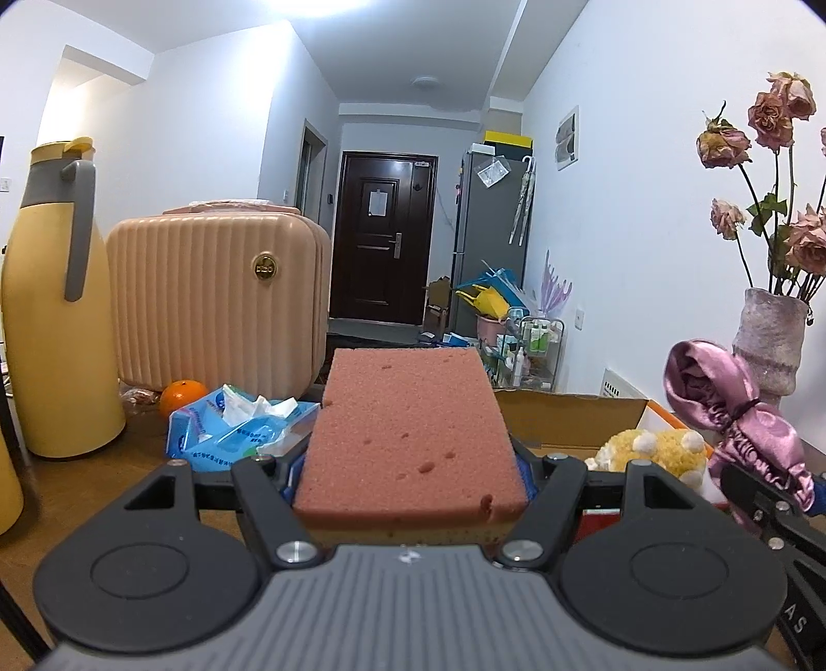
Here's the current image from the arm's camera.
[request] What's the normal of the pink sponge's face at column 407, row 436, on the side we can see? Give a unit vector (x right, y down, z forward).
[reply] [0.01, -0.90, -0.43]
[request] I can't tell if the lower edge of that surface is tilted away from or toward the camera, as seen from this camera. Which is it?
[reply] toward
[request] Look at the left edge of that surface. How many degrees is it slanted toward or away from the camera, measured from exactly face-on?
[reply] 0°
